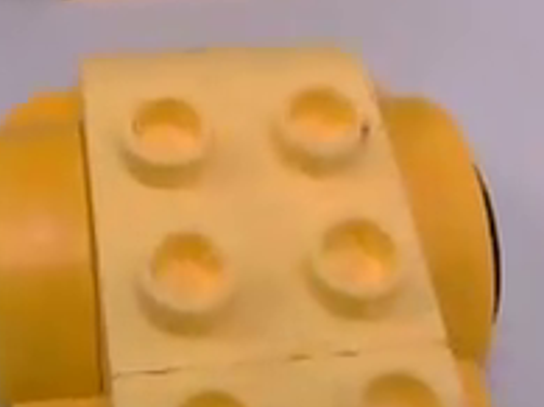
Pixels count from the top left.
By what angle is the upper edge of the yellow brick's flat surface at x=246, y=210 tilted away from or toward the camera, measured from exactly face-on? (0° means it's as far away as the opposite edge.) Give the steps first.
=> Normal (right, down, forward): x=0.12, y=-0.55, z=-0.83
Result: 33° away
